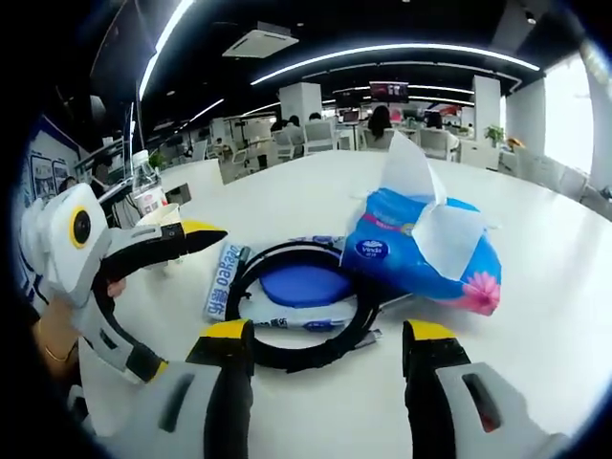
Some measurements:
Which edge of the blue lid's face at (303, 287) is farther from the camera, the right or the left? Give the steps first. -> Normal (right, down, forward): x=-0.12, y=-0.83, z=-0.55
Result: the left edge
